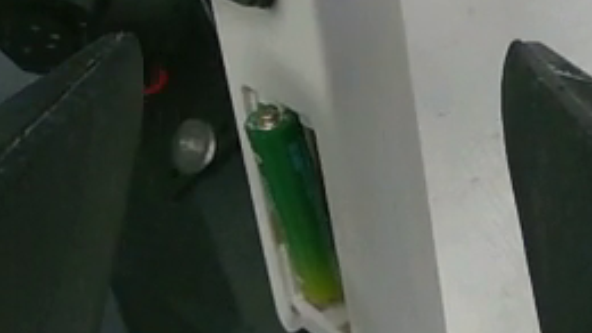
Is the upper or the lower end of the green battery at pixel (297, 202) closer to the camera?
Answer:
the upper end
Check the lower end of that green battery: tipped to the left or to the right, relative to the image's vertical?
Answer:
to the right
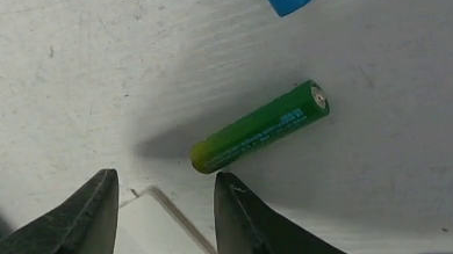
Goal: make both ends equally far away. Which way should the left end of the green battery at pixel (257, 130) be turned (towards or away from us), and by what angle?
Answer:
turn it 31° towards us
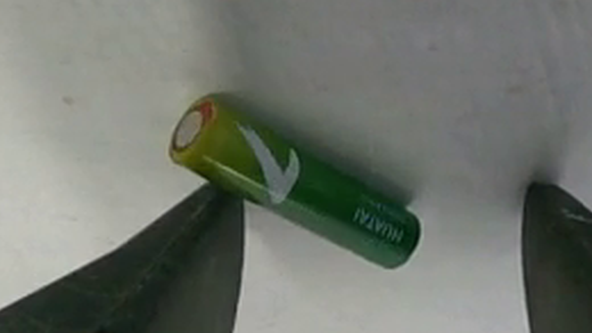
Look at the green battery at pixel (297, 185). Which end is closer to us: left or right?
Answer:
the left end
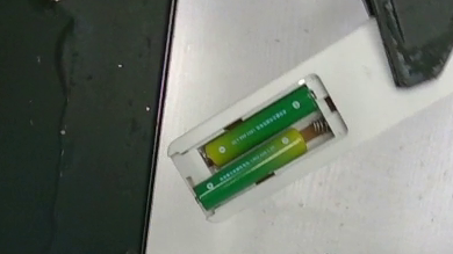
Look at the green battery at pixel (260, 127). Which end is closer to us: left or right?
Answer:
the right end
